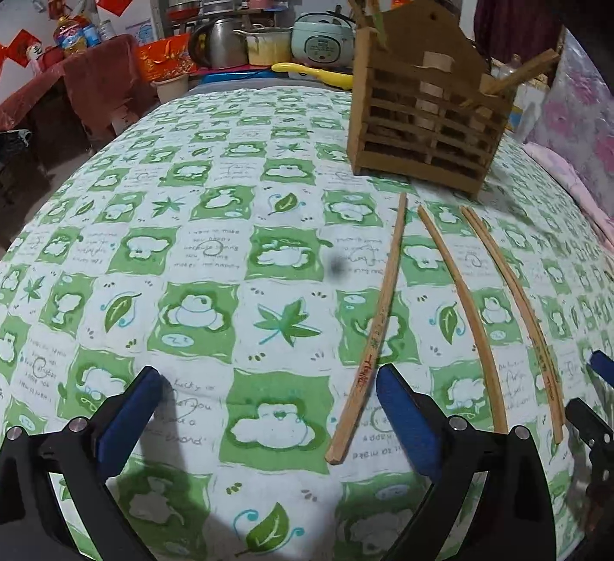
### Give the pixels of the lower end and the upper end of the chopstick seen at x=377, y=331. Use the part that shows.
x=331, y=464 and x=402, y=192

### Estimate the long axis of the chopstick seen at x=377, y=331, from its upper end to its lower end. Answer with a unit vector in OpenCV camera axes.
x=-0.35, y=0.72, z=-0.60

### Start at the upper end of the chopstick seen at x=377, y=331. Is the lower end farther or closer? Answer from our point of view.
Closer.

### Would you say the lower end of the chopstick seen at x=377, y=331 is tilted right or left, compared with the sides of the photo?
Left.

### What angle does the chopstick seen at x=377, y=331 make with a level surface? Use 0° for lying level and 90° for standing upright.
0 deg.

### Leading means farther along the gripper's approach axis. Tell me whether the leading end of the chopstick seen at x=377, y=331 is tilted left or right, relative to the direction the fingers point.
Right.

